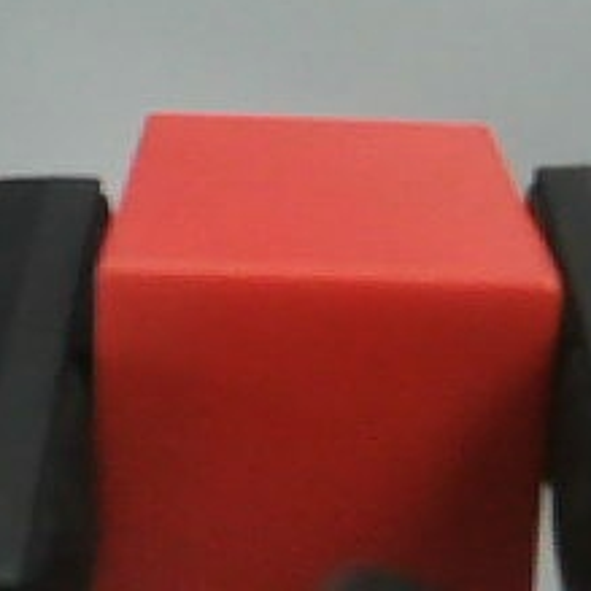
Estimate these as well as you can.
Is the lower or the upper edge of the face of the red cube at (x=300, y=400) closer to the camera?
upper
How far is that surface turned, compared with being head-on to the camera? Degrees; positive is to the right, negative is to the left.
3
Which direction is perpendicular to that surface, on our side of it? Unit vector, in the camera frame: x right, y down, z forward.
[0.04, 0.50, -0.87]
